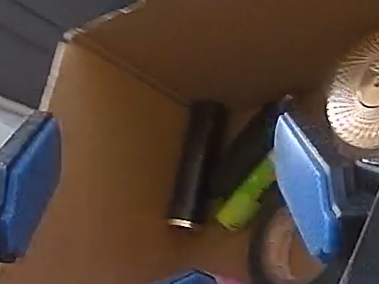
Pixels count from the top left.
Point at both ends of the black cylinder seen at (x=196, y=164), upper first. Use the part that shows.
(x=210, y=100) and (x=182, y=228)
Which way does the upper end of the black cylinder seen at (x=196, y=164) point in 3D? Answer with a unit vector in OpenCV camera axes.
(0.21, -0.92, 0.33)
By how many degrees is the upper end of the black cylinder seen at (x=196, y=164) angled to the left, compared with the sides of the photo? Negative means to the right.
-13
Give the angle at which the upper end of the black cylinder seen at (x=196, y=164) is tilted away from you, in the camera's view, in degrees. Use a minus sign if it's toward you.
17
